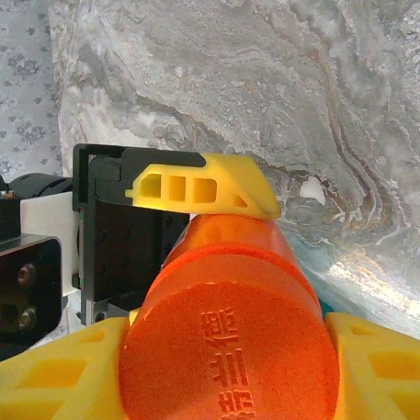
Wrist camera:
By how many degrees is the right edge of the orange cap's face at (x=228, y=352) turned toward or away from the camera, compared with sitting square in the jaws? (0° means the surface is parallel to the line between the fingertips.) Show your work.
Normal (right, down, forward): [-0.06, 0.14, -0.99]
Line between the fingertips: [1.00, -0.02, -0.04]
Result: toward by 1 degree
